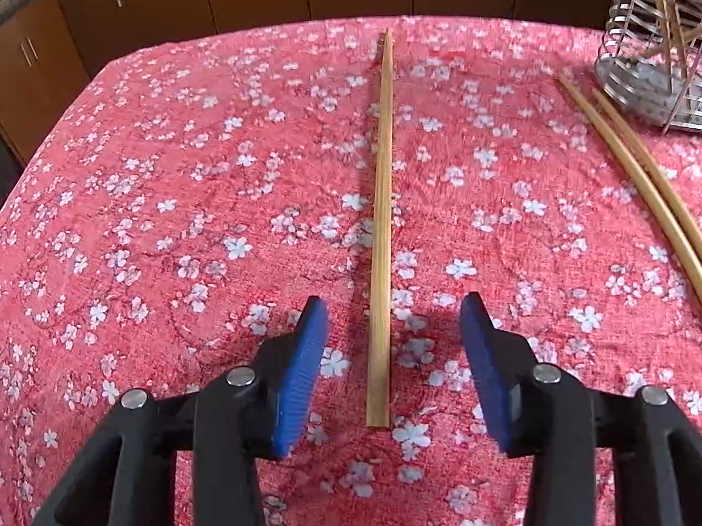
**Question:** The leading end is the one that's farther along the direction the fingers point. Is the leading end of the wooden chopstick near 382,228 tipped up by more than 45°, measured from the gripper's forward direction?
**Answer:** No

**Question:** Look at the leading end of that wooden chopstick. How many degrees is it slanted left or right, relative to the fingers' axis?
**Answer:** 0°

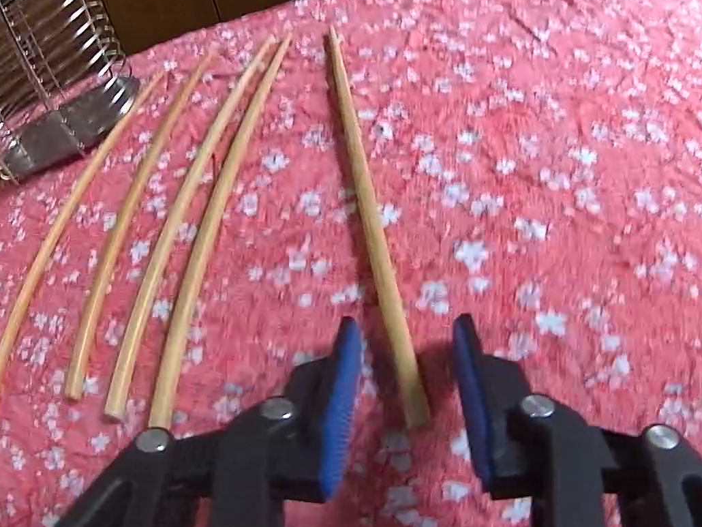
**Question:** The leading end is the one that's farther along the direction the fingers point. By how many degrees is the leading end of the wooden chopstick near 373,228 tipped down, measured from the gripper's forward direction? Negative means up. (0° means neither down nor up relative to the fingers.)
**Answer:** -35

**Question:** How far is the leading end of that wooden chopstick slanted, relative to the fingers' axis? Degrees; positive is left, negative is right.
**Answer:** 16

